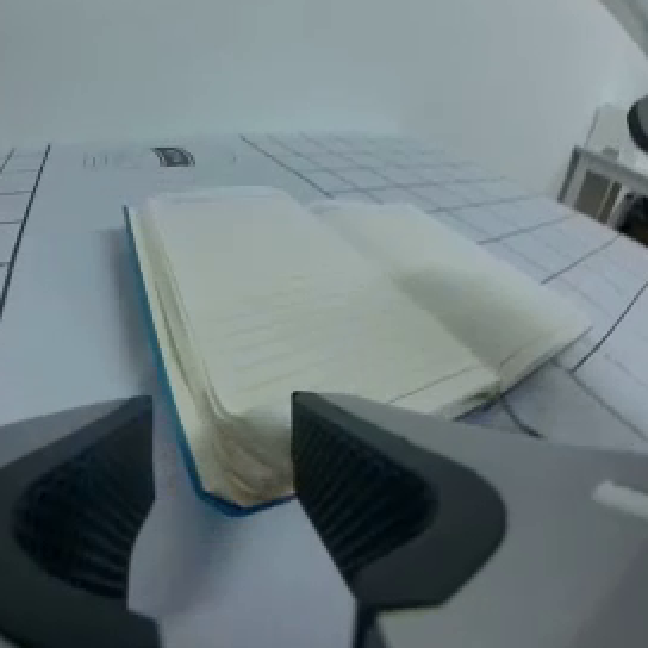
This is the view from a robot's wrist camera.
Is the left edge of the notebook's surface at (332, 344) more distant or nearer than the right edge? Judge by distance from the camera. nearer
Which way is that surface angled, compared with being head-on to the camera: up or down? up
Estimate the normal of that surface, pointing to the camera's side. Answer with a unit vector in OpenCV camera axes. x=0.21, y=-0.70, z=-0.68
